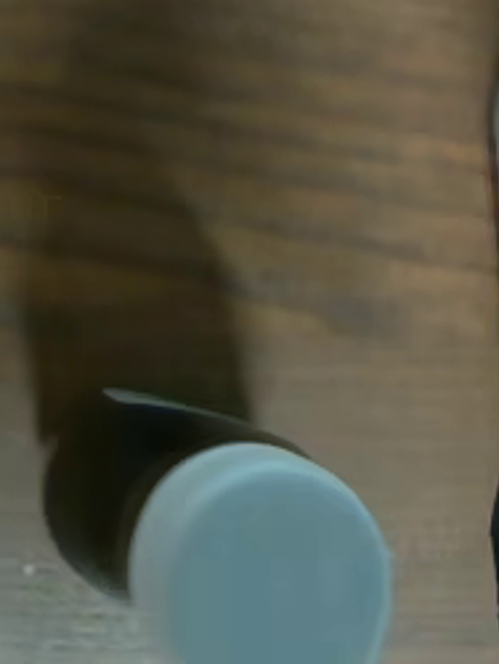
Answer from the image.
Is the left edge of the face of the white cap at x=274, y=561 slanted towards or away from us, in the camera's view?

towards

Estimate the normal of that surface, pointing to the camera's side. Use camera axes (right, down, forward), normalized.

[0.26, -0.03, -0.97]

